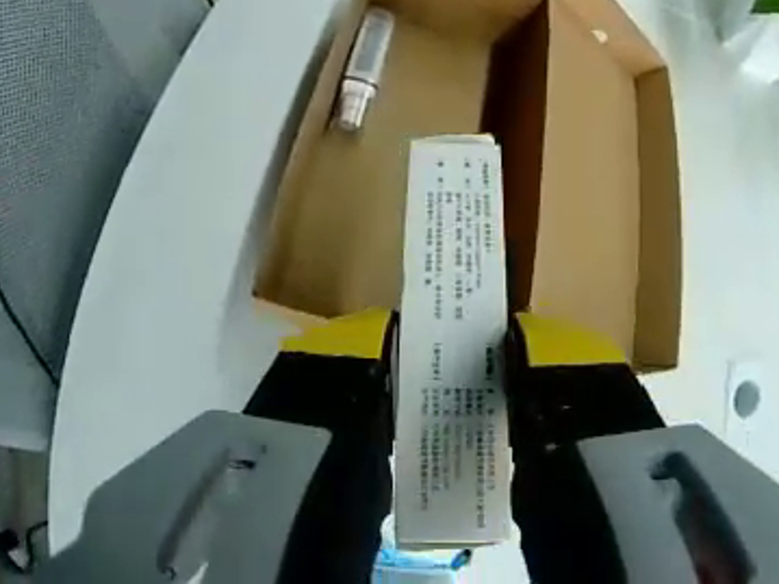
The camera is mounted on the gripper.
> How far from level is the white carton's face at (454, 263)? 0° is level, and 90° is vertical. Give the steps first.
Normal (right, down, forward): (-0.05, -0.22, -0.97)
Up: (0.12, -0.12, -0.98)
Result: 11°
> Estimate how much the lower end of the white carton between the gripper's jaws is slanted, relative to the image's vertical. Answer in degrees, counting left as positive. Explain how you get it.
Ends: lower (454, 547); upper (453, 137)
Result: 0
